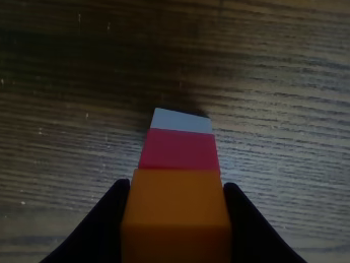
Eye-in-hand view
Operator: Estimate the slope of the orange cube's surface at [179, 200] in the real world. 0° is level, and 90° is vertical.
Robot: 83 deg.
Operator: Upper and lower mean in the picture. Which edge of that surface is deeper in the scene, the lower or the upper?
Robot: The upper edge.
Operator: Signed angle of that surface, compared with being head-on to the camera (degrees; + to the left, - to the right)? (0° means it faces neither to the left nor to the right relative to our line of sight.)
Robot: -3
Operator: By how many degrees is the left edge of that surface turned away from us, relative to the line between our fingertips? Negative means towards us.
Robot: -2
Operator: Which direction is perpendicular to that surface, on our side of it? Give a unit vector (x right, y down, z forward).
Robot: [0.03, -0.86, -0.51]
